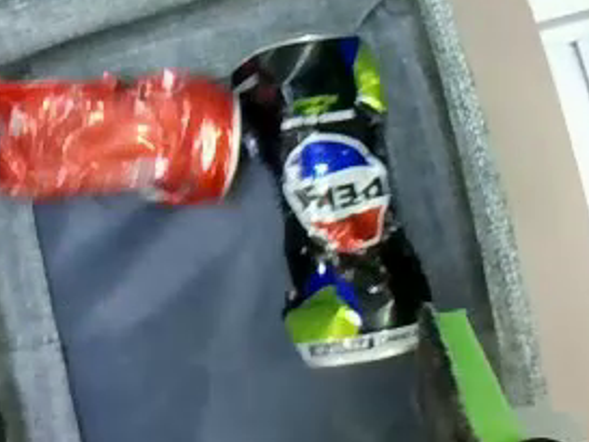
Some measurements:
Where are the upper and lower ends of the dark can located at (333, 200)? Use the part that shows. (291, 42) and (372, 360)
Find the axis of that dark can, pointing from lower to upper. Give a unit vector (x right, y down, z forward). x=-0.24, y=-0.97, z=0.08
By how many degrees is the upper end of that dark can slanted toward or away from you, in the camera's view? away by 6 deg
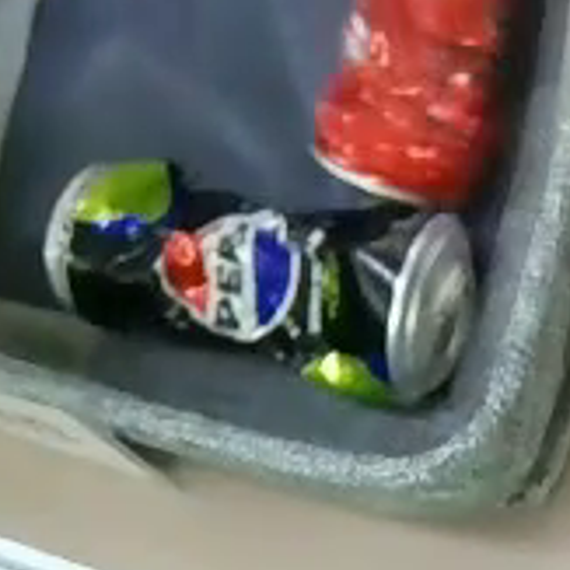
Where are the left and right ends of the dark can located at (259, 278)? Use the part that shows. (47, 231) and (470, 330)
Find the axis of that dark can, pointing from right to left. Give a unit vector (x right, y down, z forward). x=-0.87, y=-0.20, z=0.45
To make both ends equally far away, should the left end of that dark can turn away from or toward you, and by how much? turn it toward me by 29 deg
